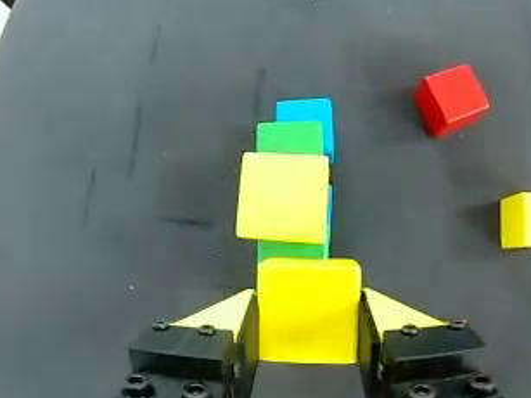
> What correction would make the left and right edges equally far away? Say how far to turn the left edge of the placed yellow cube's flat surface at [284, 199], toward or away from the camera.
turn it 6 deg toward the camera
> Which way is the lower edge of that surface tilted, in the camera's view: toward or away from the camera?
toward
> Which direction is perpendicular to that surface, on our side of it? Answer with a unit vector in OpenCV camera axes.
(-0.16, -0.15, -0.98)
